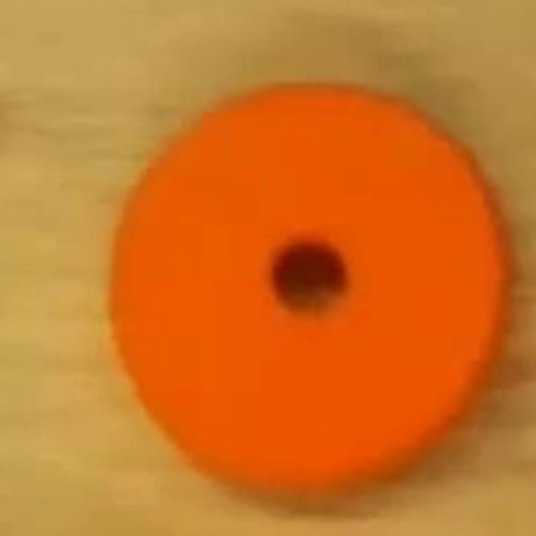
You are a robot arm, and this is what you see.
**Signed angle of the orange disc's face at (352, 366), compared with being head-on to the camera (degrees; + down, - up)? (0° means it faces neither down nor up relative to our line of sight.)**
-3

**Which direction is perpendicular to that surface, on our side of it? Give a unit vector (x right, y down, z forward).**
(-0.02, -0.10, -1.00)

